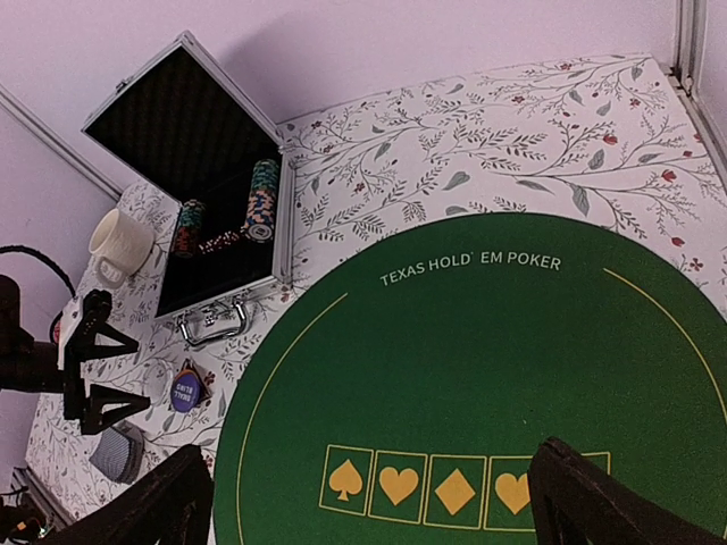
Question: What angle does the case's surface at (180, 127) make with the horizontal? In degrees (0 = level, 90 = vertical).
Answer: 83°.

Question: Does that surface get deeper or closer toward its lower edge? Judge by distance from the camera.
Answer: Deeper.

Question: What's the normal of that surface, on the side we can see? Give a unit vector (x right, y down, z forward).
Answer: x=0.12, y=0.88, z=-0.46

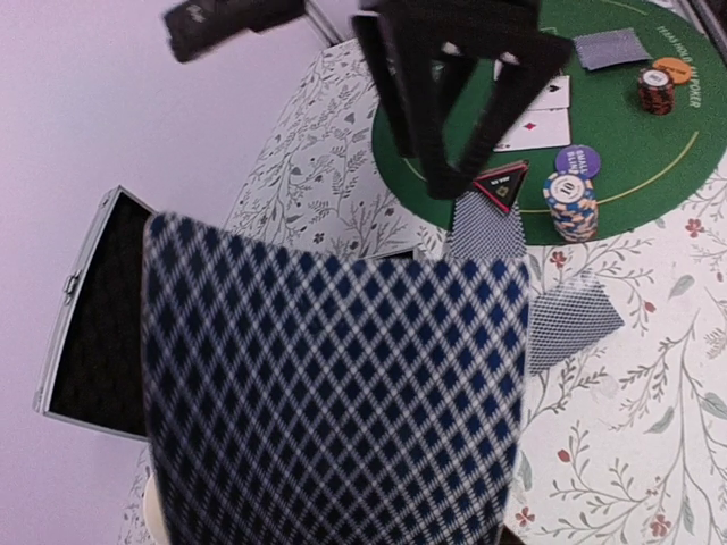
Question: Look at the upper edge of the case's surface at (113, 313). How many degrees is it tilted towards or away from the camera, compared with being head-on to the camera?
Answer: Away from the camera by 1°.

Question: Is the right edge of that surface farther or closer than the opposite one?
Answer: Farther.

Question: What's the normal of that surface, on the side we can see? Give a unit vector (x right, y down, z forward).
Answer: x=0.95, y=-0.07, z=-0.31

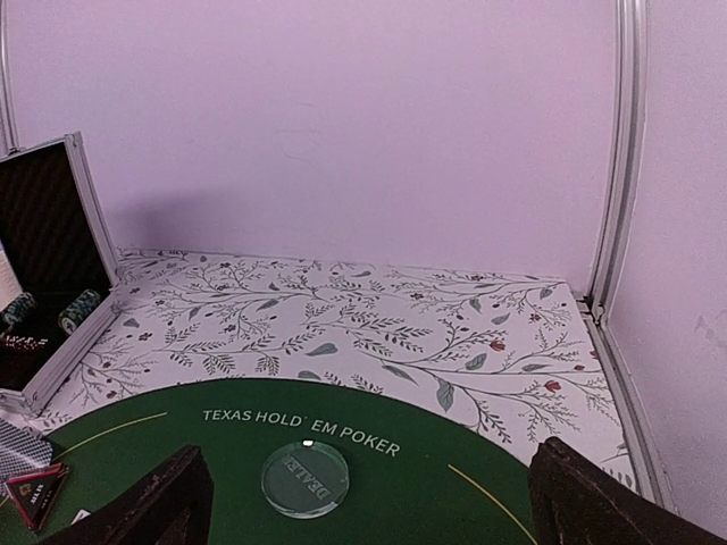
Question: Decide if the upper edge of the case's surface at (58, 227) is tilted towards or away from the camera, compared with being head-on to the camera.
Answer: Towards the camera.

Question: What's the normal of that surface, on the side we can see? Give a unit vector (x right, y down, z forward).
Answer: x=-0.01, y=0.55, z=-0.83

